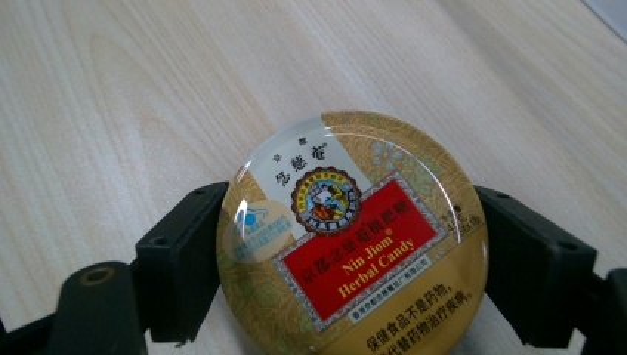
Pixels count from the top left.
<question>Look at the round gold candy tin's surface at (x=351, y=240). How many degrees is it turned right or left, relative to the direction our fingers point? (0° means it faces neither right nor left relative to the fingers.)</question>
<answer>1° left.</answer>
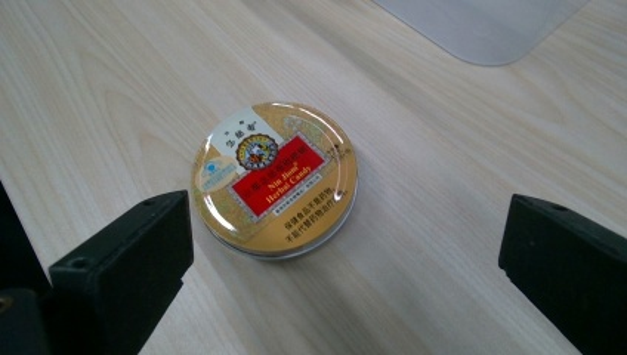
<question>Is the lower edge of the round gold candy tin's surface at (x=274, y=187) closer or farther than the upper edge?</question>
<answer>Closer.</answer>
